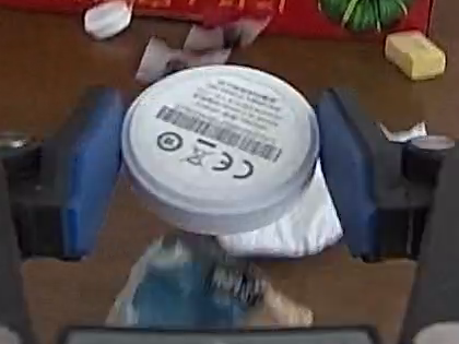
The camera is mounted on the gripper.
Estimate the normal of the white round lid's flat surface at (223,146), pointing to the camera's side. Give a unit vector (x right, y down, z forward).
x=-0.03, y=-0.45, z=-0.89
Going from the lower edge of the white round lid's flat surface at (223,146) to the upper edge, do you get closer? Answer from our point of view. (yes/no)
No
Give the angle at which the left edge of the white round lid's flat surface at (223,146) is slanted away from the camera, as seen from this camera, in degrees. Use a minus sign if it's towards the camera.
2
